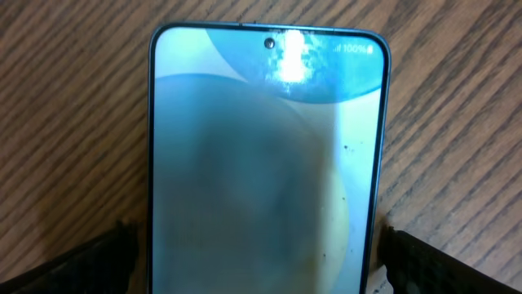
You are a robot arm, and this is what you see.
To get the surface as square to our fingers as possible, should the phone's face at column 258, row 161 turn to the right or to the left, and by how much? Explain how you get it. Normal (right, down, forward): x=-0.01, y=0.12, z=-0.99
Fingers: x=0.01, y=-0.44, z=0.90
Result: 0°
